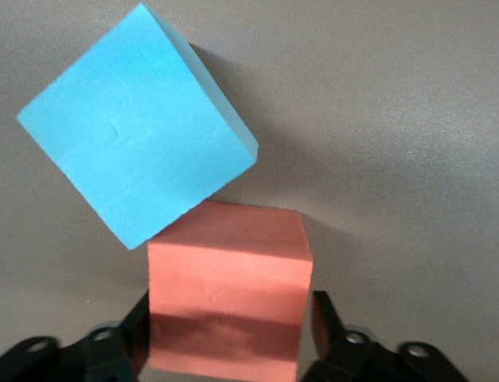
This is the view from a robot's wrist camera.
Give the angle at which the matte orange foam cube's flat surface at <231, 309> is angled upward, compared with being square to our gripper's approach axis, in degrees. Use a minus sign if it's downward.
-10
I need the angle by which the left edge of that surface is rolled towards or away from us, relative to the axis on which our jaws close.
2 degrees away from us
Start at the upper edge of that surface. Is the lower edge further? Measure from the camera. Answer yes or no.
Yes
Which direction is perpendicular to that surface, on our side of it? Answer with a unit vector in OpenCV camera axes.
(-0.06, 0.25, -0.97)
